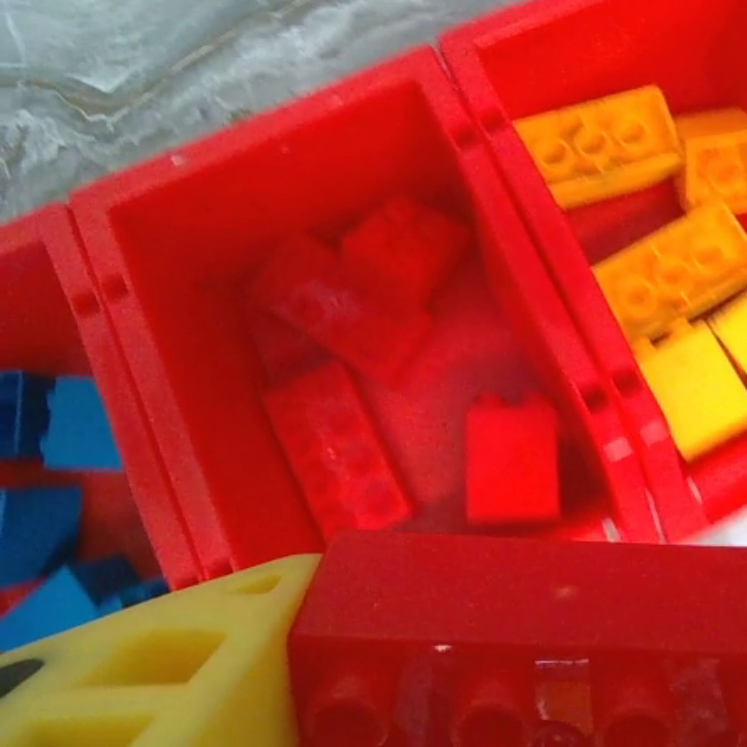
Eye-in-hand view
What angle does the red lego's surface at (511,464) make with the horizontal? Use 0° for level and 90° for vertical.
2°
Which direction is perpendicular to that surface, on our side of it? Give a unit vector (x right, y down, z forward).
[-0.28, -0.13, -0.95]
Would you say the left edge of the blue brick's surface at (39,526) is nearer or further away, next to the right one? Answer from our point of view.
nearer
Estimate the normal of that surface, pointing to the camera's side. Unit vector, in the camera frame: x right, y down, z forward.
[0.98, 0.01, -0.19]
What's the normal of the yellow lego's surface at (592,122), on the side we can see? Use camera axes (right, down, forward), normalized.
[-0.20, -0.06, -0.98]
